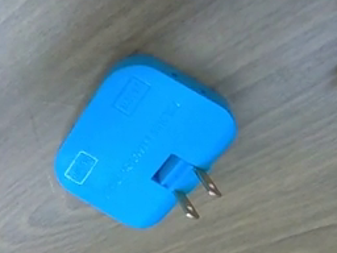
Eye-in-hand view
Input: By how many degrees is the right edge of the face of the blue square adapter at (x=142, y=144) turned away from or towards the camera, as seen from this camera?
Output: Towards by 3°
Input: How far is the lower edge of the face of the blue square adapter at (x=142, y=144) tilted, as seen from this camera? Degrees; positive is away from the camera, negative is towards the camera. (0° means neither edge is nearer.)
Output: 23
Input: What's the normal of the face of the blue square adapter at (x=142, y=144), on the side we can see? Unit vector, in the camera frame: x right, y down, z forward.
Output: [-0.01, 0.36, -0.93]
